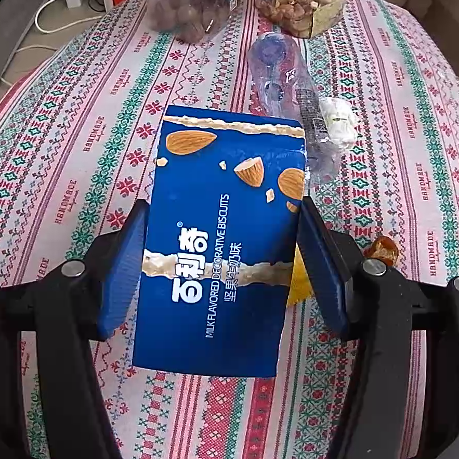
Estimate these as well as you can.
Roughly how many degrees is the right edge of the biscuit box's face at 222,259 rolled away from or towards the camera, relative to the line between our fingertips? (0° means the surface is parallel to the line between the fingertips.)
Away from the camera by 3 degrees
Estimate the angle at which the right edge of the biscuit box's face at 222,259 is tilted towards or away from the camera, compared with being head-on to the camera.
Away from the camera by 4 degrees
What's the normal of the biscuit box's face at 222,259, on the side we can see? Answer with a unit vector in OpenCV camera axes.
[0.09, 0.02, -1.00]
